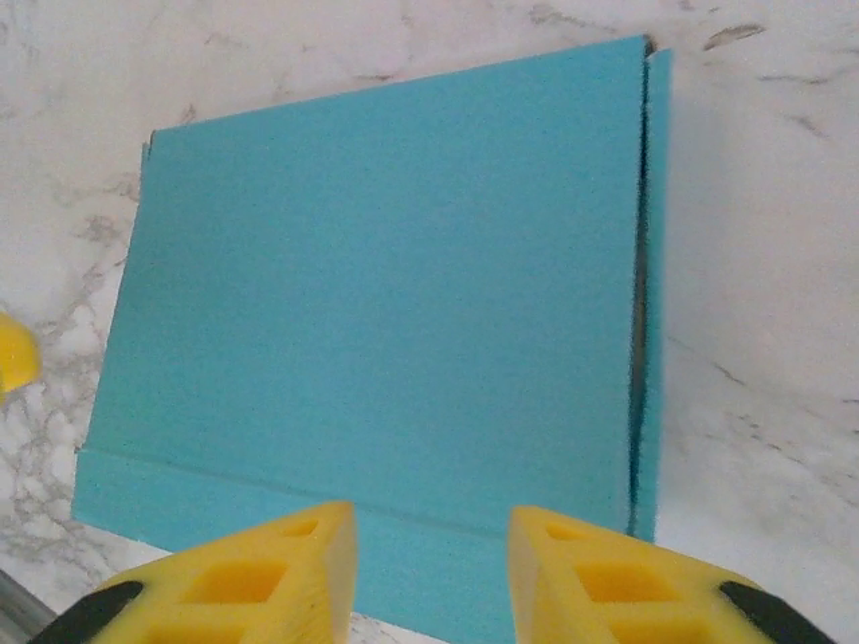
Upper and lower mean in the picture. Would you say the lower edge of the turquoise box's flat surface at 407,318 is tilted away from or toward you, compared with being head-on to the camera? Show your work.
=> Normal (right, down, forward): x=-0.40, y=-0.21, z=-0.89
Result: Toward me.
